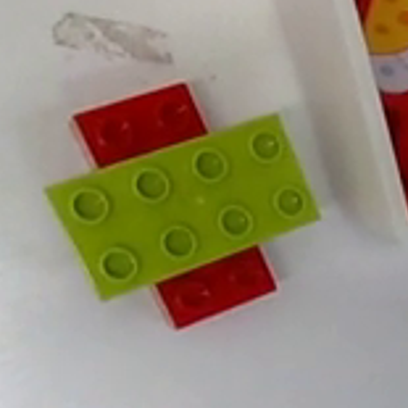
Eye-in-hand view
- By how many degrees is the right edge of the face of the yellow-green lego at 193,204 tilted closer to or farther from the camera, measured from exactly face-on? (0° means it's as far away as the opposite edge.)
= Farther by 9°
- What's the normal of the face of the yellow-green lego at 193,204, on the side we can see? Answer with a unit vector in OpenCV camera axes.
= x=0.16, y=-0.04, z=-0.99
